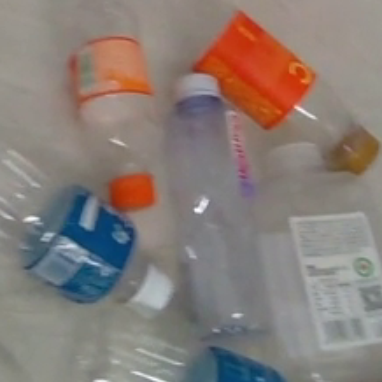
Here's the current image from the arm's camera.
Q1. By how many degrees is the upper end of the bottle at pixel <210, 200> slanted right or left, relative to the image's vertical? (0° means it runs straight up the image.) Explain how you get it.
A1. Ends: upper <188, 74>; lower <234, 334>
Result: left by 10 degrees

